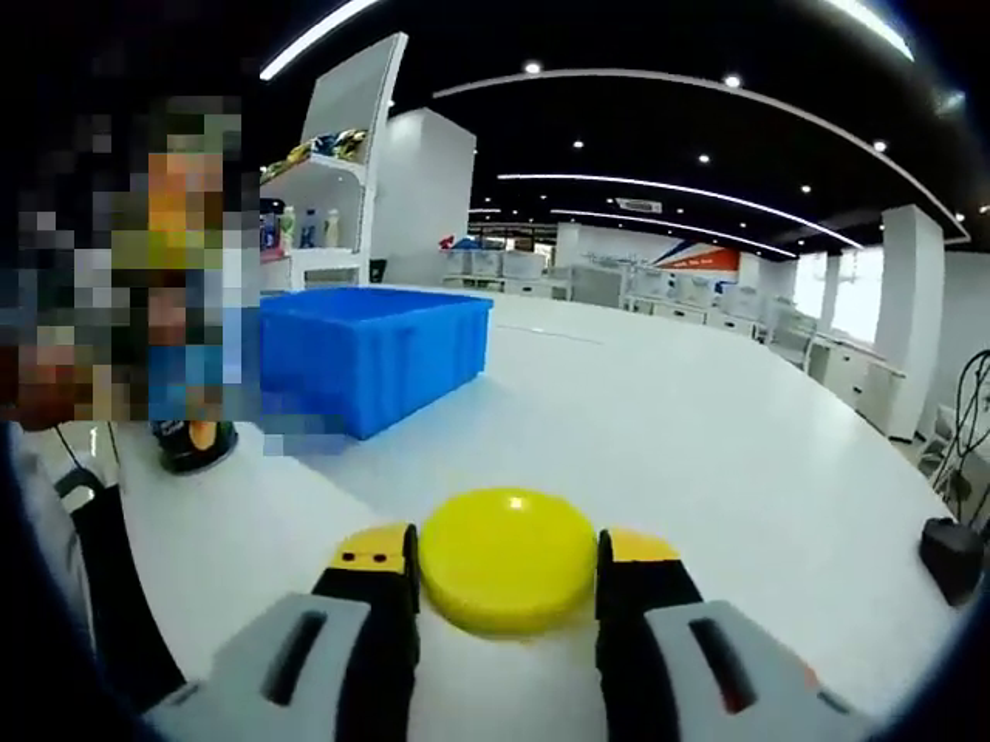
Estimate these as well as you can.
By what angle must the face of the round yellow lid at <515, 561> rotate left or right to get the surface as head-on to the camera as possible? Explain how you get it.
Normal (right, down, forward): [0.06, -0.94, -0.33]
Result: Turn it 6° left.
